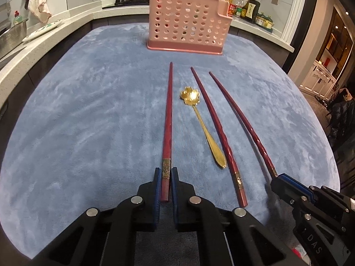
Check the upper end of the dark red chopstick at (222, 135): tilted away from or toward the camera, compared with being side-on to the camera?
away from the camera

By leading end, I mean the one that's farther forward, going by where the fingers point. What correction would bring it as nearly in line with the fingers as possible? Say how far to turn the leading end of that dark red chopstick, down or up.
turn it down by 41°

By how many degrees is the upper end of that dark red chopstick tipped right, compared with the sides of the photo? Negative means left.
-20

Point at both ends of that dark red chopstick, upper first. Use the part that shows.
(191, 67) and (243, 207)

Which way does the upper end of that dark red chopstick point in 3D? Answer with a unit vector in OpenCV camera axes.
[-0.18, -0.83, 0.53]

